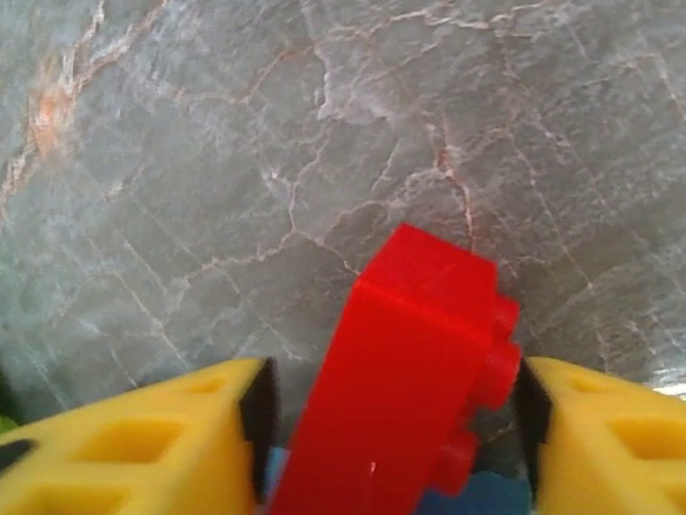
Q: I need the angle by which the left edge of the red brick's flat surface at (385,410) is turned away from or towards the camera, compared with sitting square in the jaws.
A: 8 degrees away.
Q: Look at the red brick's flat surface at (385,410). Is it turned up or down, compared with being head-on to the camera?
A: Down.
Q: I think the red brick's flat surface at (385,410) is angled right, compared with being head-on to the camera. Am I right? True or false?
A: False.
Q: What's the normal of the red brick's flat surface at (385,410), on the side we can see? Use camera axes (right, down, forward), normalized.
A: [-0.23, 0.23, -0.95]
